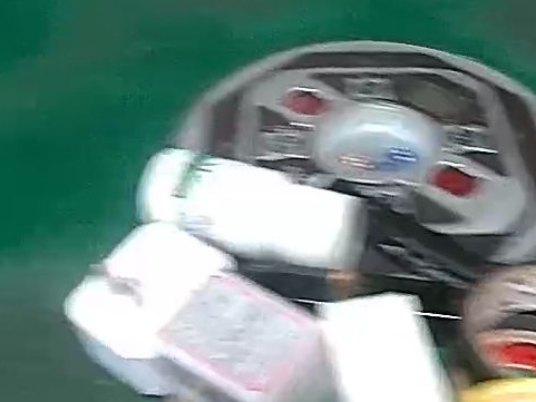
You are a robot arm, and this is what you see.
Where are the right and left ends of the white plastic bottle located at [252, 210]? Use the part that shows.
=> [363, 246] and [143, 173]
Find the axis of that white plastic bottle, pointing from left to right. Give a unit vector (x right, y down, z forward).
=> [0.92, 0.28, -0.28]
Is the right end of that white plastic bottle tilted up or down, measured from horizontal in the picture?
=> down
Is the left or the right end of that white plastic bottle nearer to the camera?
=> right
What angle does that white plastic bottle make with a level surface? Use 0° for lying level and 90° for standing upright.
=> 6°
